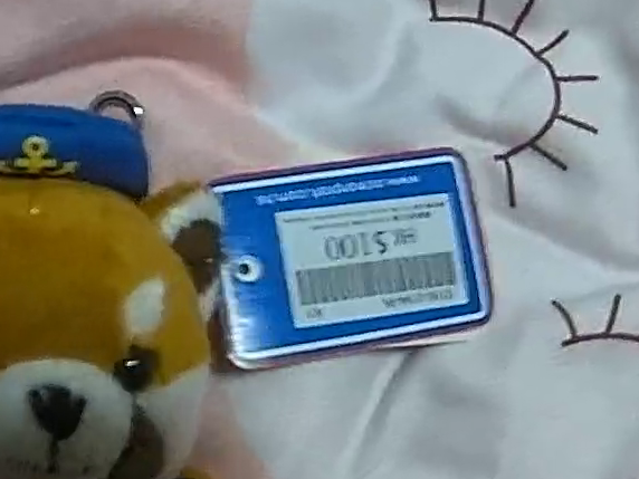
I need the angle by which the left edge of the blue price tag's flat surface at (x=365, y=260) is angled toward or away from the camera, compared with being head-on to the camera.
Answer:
11 deg toward
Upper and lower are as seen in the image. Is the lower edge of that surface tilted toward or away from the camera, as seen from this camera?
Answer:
toward
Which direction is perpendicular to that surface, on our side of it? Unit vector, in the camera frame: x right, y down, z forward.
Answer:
x=0.13, y=-0.18, z=-0.98
